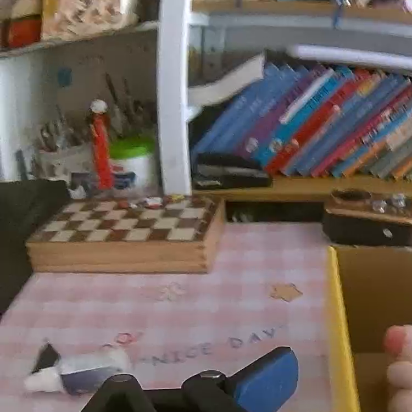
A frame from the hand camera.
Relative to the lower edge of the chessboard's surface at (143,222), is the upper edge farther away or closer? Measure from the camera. Farther away.
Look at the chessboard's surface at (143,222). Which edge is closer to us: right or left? Right.
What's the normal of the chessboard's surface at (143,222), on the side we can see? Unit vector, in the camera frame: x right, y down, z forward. (-0.09, -0.91, -0.40)
